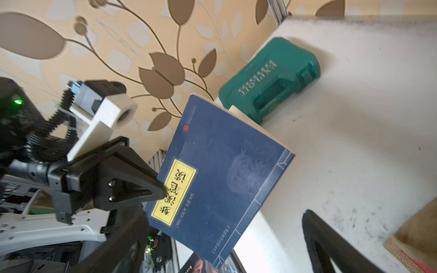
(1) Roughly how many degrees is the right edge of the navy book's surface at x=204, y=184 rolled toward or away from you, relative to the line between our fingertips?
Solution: 10° toward me
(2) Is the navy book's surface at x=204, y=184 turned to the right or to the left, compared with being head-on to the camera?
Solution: To the left
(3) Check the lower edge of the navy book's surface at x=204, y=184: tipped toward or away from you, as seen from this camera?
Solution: Away from me
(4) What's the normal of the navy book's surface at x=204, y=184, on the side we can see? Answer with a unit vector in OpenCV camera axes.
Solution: [-0.21, 0.19, -0.96]
